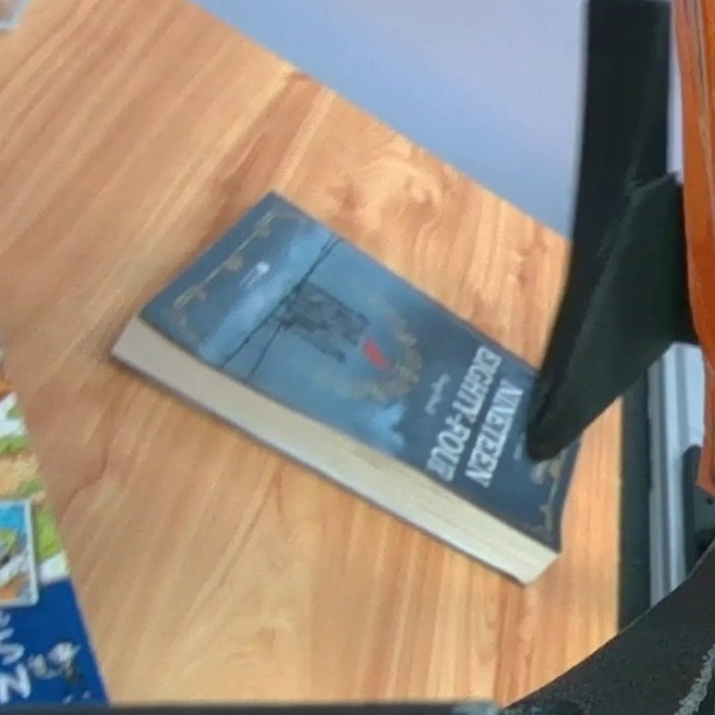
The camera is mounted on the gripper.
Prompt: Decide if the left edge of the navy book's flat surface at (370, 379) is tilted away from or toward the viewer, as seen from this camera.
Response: Toward the viewer.

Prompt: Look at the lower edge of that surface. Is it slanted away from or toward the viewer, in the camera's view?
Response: Toward the viewer.

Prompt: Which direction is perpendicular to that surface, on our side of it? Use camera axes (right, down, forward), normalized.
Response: [0.48, -0.64, -0.60]

